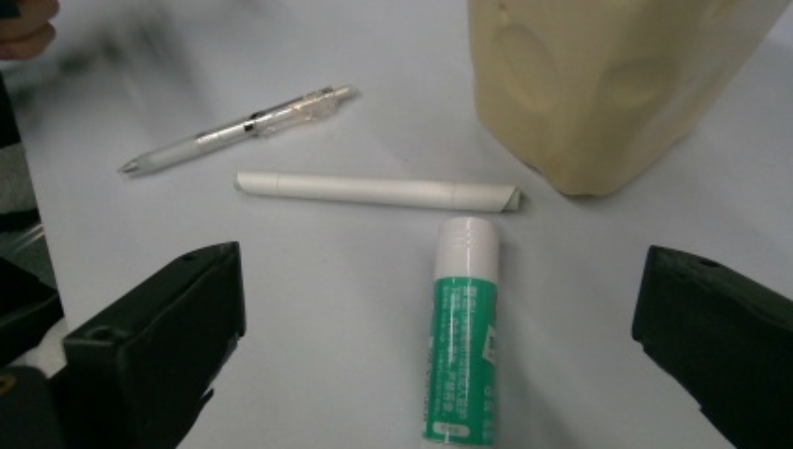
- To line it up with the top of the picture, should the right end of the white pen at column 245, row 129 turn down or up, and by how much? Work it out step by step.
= Ends: right column 355, row 91; left column 119, row 172
Result: Turn it 19° down
